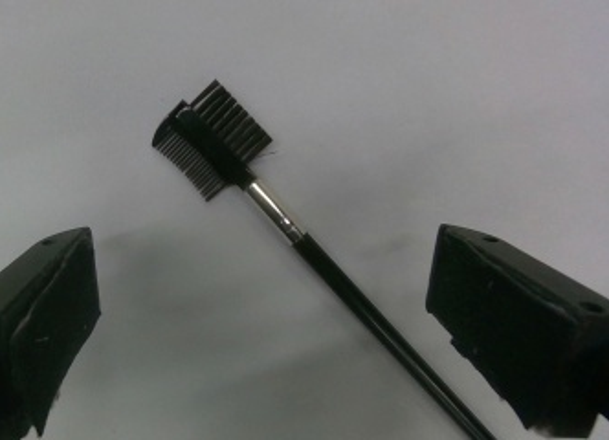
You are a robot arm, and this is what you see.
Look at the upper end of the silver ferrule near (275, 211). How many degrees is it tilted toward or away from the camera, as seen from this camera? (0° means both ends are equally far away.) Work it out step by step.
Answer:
Ends: upper (251, 183); lower (300, 239)
Axis, lower to upper (right, down, forward): (-0.64, -0.75, -0.15)
Result: Toward by 5 deg.
